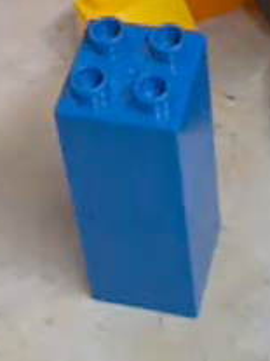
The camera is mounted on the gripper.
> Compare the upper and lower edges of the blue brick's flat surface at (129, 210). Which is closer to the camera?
Upper.
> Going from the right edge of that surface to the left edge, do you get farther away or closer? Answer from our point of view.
Farther away.
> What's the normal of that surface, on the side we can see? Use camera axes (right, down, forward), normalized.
(-0.22, 0.77, -0.60)
